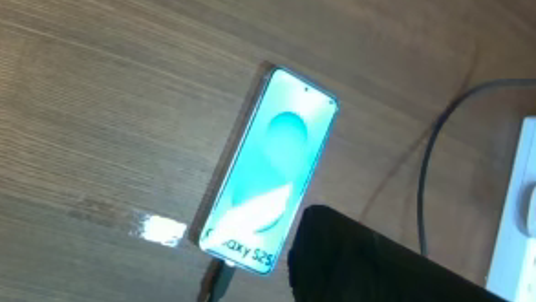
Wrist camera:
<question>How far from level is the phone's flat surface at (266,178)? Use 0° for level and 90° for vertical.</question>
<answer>1 degree</answer>
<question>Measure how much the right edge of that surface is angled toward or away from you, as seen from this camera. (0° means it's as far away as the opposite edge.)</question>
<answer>away from me by 40 degrees</answer>
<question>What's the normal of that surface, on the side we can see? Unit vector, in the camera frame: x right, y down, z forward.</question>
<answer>[0.63, 0.20, -0.75]</answer>
